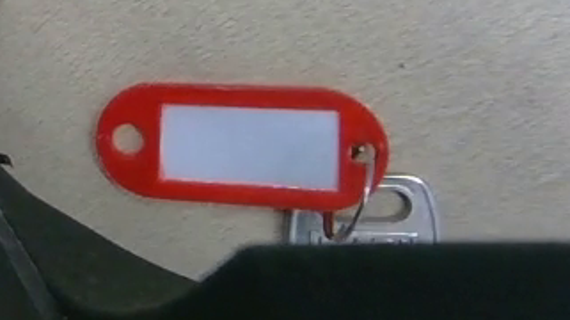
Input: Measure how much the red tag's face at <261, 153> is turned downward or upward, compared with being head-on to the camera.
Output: 14 degrees down
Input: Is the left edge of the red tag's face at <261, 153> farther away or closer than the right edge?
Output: closer
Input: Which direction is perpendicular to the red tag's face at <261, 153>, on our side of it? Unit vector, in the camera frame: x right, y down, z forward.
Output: x=0.17, y=0.25, z=-0.95
